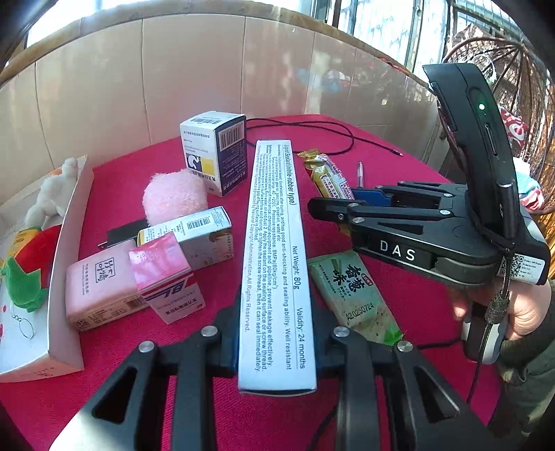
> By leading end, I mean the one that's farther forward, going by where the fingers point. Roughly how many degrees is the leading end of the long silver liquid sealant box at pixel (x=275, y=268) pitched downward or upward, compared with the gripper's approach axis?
up by 37 degrees
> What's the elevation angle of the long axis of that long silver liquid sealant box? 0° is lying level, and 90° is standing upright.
5 degrees
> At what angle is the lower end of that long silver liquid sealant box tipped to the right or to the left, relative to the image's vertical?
right by 1 degree
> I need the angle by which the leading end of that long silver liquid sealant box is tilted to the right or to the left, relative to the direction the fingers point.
left by 1 degree
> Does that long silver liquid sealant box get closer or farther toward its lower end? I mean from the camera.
closer
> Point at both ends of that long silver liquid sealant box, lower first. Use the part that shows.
(x=277, y=396) and (x=273, y=140)
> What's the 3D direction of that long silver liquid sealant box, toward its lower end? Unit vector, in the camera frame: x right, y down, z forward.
[0.02, 0.76, -0.65]
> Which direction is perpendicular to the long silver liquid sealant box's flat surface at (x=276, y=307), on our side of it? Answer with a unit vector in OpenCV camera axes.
[0.00, -0.66, -0.75]
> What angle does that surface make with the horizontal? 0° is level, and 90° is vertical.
7 degrees
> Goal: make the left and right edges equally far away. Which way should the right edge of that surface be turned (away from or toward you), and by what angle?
0 degrees
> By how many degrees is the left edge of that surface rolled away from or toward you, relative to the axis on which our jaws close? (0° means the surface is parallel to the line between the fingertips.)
away by 1 degree
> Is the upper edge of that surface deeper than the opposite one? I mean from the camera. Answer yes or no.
yes
